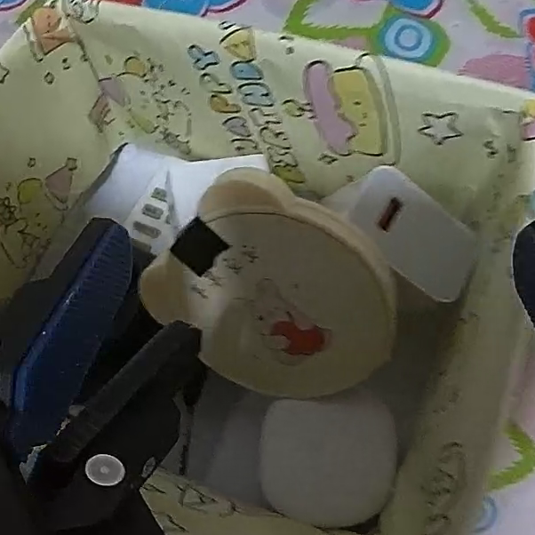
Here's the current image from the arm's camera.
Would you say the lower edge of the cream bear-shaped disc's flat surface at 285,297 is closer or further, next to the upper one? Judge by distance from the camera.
further
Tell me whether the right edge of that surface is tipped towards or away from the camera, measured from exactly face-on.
towards
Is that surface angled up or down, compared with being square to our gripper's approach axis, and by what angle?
up by 4 deg
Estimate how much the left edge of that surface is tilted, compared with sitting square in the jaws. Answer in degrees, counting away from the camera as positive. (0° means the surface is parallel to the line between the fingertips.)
11
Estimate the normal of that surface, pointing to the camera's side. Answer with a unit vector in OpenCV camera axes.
[-0.27, 0.49, -0.83]
